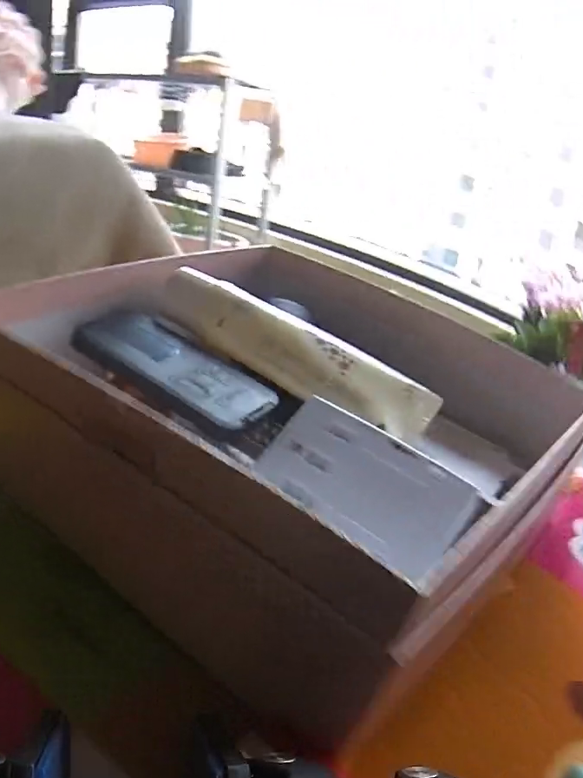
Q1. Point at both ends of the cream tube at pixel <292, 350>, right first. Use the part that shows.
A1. <430, 428> and <150, 282>

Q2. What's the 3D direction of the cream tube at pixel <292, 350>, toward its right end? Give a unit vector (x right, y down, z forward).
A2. x=0.86, y=0.46, z=-0.20

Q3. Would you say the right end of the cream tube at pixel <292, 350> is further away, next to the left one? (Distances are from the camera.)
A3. no

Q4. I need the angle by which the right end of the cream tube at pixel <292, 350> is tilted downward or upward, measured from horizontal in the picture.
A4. 27° downward

